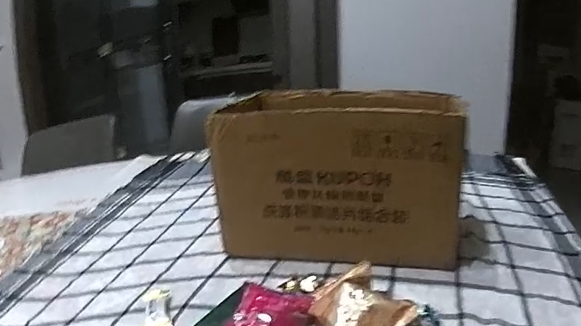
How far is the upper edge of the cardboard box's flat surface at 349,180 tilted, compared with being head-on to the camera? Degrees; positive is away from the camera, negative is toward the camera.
-20
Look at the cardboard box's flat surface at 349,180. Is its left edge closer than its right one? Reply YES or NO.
NO
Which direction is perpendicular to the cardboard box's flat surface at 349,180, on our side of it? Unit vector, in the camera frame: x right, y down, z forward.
[-0.28, 0.31, -0.91]
